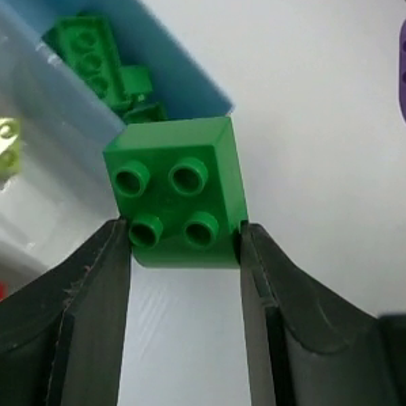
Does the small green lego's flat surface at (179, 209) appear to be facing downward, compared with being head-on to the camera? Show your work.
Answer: Normal (right, down, forward): [-0.20, 0.51, -0.84]
Result: yes
